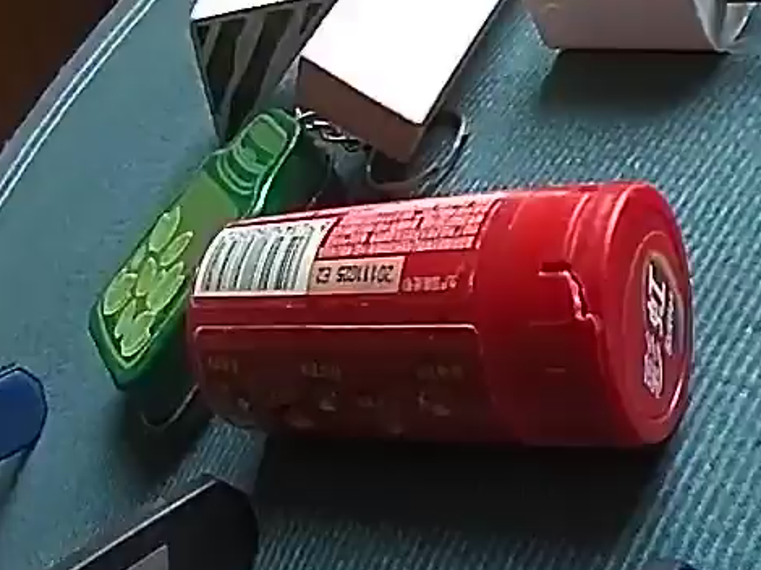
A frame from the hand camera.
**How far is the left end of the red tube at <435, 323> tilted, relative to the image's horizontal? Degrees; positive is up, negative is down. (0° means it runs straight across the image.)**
-1

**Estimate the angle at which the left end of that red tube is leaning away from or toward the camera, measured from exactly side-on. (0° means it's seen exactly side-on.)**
Away by 41 degrees

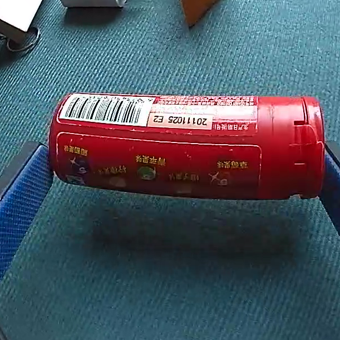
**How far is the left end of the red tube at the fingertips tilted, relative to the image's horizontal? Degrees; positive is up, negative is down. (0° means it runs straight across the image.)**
4

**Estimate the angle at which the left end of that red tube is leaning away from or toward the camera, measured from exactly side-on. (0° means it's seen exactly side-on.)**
Away by 11 degrees

